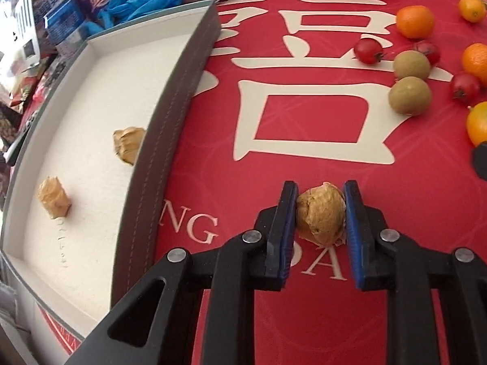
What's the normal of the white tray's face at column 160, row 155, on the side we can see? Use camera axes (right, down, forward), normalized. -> [0.97, 0.01, -0.26]
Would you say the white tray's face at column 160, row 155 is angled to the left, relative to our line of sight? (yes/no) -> No
